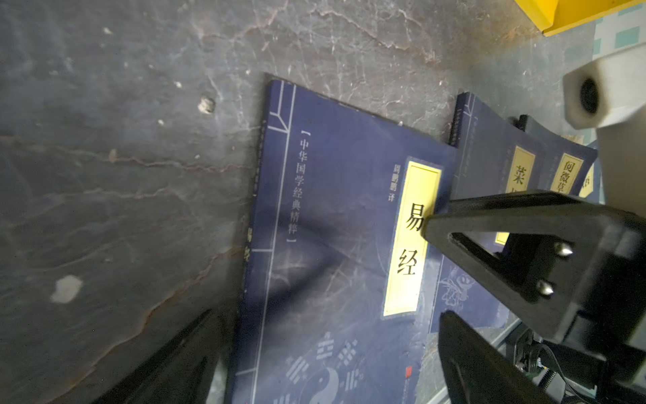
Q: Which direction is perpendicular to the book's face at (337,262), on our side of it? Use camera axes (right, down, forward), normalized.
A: (0.50, 0.12, -0.86)
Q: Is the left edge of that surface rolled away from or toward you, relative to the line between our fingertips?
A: Toward me.
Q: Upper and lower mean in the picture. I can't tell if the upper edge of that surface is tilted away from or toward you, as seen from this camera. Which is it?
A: Toward me.
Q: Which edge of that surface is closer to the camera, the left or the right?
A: The left edge.
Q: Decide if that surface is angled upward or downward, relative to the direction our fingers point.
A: Upward.
